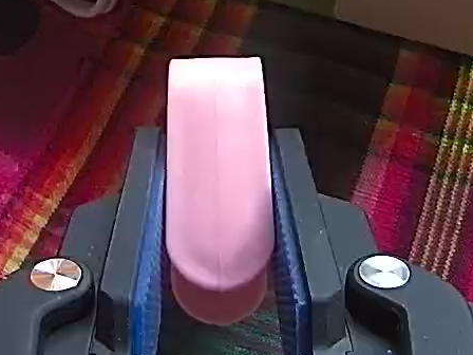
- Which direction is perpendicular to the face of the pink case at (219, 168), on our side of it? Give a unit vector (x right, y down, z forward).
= x=-0.05, y=-0.43, z=-0.90
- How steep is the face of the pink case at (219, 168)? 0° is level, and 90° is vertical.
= 2 deg
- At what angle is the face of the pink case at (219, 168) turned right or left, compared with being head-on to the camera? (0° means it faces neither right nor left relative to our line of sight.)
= 4 deg left
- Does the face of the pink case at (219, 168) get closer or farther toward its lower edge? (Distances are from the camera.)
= Closer
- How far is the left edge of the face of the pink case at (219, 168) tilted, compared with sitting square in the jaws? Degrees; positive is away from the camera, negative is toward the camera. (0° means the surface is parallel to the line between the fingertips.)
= 5
